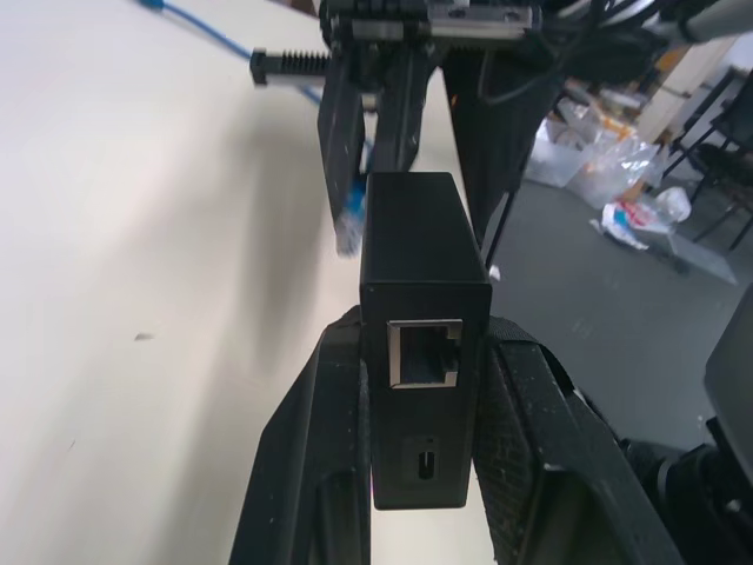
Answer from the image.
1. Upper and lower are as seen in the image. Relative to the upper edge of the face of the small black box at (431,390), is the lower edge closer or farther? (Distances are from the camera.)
farther
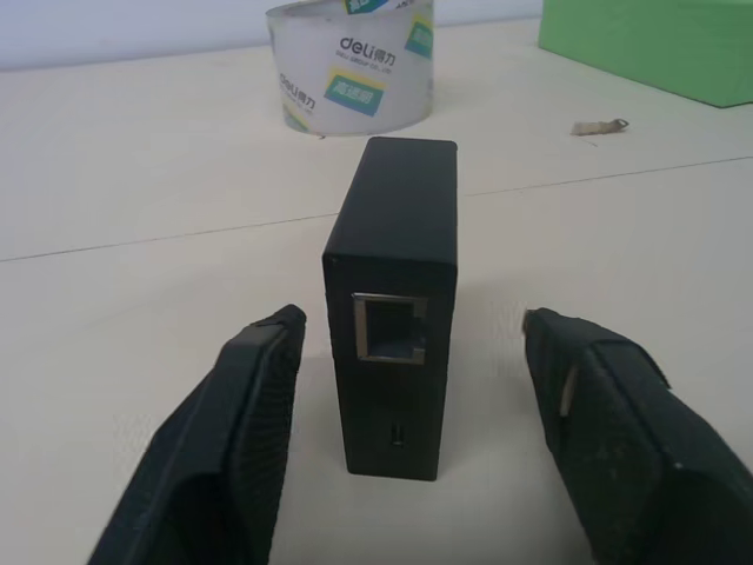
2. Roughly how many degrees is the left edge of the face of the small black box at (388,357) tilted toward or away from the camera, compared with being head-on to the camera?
8° away from the camera
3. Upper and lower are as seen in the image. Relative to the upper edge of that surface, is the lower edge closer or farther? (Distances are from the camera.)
farther
